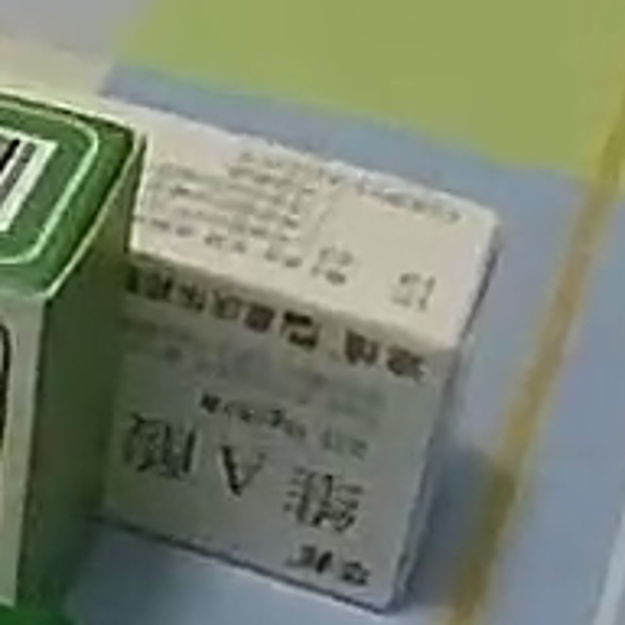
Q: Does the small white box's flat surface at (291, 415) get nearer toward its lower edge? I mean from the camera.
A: nope
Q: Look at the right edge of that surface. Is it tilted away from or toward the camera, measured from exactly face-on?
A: toward
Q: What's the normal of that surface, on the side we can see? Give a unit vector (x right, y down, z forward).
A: x=-0.23, y=0.53, z=-0.81
